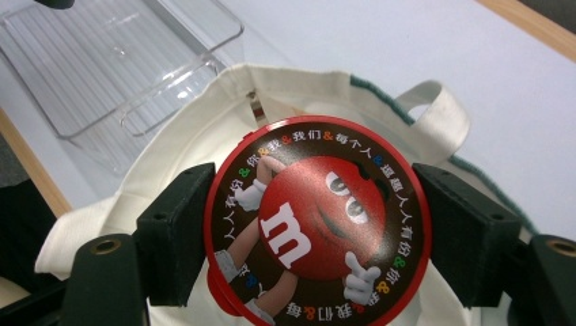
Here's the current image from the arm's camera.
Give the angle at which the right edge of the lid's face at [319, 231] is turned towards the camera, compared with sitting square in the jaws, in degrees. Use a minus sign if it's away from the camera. 2
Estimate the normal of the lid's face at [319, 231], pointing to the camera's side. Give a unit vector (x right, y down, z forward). [-0.03, -0.22, -0.97]
